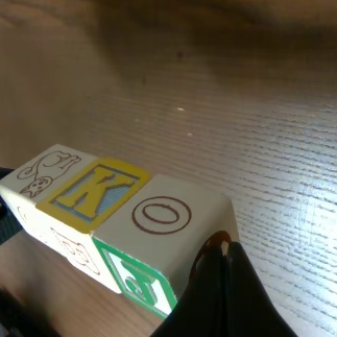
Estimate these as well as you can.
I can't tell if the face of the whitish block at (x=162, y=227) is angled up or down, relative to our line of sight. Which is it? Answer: Up.
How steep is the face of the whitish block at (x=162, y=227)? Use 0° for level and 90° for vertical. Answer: 67 degrees.
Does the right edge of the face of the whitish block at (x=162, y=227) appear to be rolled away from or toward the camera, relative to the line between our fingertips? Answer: Toward the camera.
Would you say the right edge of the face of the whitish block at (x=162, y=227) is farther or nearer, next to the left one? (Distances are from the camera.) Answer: Nearer.
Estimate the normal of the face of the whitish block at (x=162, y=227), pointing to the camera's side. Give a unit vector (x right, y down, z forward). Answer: (-0.23, -0.75, -0.62)
